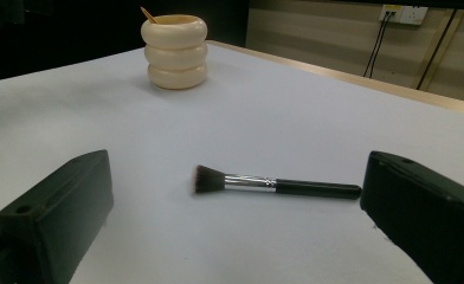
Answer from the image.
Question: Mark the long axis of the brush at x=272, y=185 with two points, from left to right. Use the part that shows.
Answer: x=195, y=179 and x=360, y=192

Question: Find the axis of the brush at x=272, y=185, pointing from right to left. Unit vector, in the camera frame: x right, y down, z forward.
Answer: x=-1.00, y=-0.07, z=0.02

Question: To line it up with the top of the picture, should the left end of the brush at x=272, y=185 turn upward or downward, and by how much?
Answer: Turn it 5 degrees down

